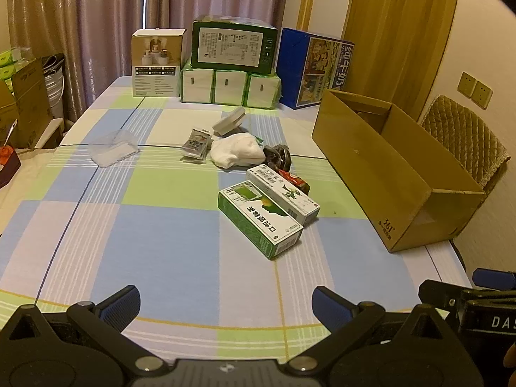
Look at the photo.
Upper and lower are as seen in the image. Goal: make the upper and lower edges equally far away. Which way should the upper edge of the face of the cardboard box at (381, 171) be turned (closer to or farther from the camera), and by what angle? Turn it farther from the camera by 1°
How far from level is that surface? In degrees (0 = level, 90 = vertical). 88°
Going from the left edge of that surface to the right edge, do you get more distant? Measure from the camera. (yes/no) No
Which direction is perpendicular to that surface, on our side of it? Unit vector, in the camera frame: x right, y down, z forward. (-0.96, 0.07, -0.28)
